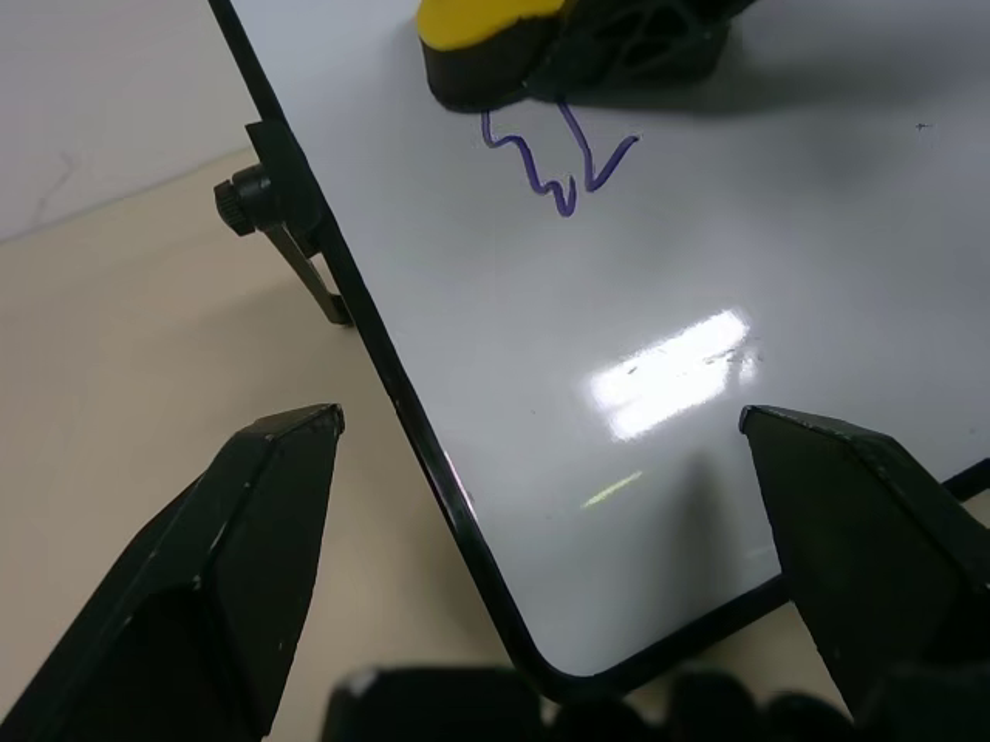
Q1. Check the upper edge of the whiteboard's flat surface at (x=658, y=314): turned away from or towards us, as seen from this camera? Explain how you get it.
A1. Normal (right, down, forward): [-0.04, -0.31, -0.95]
Result: away

